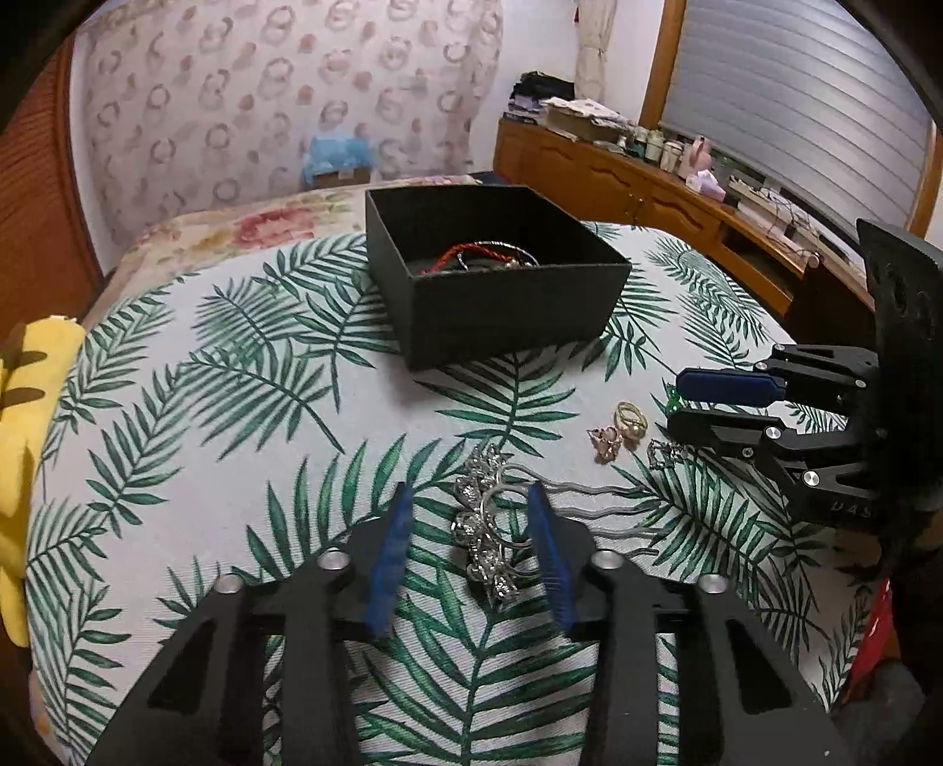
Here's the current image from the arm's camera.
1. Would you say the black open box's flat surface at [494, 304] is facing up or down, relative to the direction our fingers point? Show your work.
Normal (right, down, forward): x=0.37, y=0.73, z=-0.58
Fingers: x=-0.01, y=-0.22, z=0.98
Result: Down.
